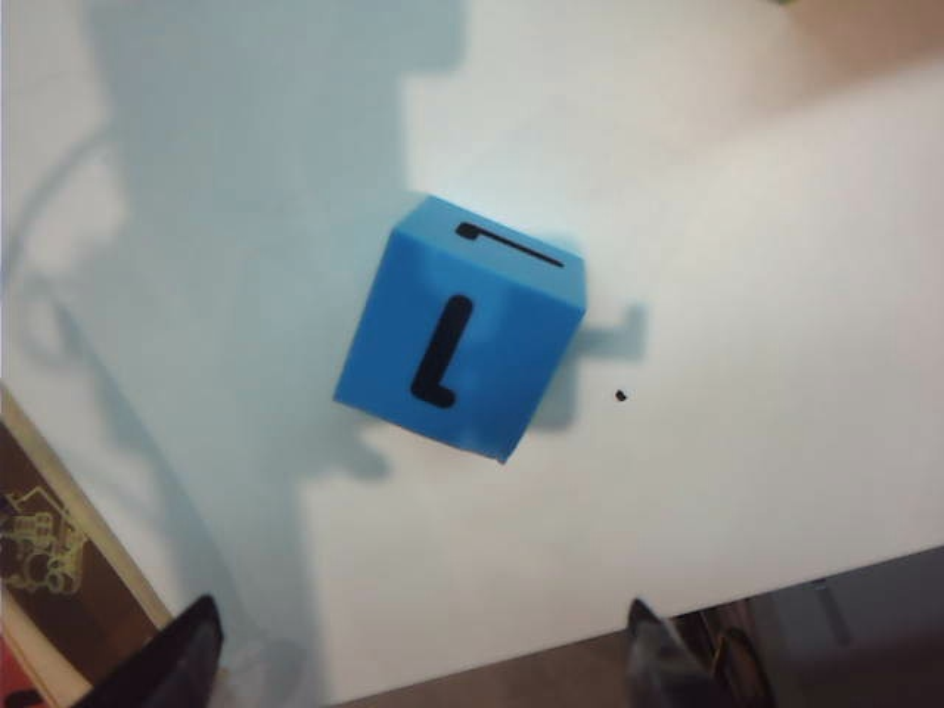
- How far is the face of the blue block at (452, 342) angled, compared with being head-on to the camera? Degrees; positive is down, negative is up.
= 24
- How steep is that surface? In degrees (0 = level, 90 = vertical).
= 4 deg
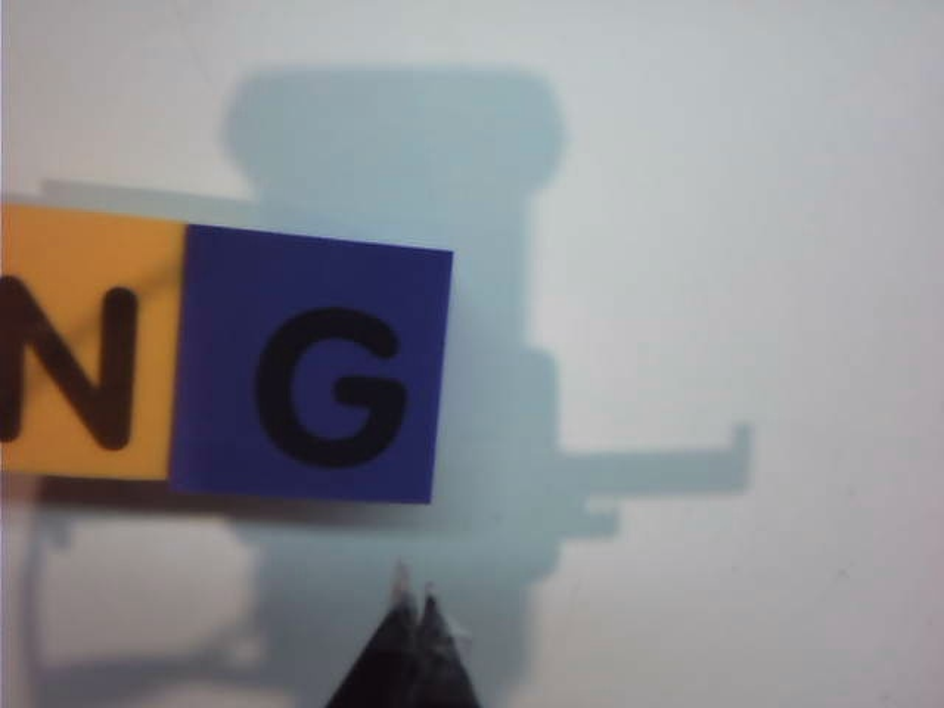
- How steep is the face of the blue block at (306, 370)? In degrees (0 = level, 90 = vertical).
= 1 deg
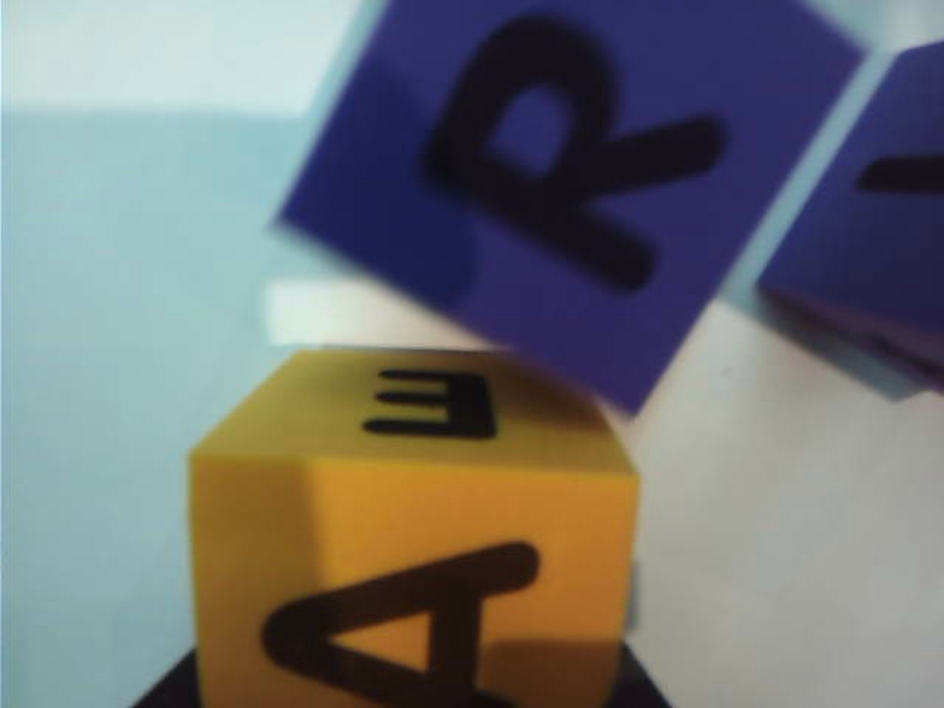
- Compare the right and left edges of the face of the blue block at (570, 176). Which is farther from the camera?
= right
